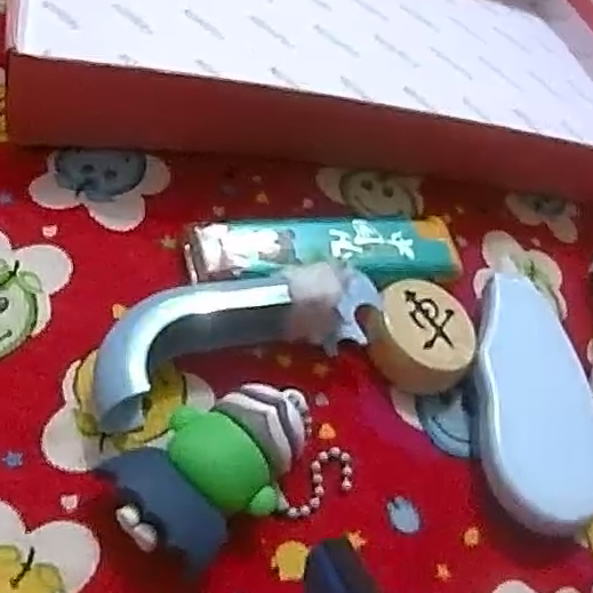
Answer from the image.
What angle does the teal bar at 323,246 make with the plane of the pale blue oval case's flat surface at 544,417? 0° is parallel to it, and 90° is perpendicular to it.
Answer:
2°.
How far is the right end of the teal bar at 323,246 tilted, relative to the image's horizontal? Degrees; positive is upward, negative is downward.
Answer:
1
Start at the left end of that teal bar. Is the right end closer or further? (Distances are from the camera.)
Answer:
Further.
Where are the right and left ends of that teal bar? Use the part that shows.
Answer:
459,246 and 185,250
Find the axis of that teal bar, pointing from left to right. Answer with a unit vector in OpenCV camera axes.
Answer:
(0.93, -0.04, 0.37)
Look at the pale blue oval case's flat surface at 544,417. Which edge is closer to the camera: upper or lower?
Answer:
Lower.
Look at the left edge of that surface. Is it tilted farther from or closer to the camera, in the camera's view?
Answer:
Closer.
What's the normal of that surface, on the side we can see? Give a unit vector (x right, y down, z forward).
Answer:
(0.24, -0.59, -0.77)
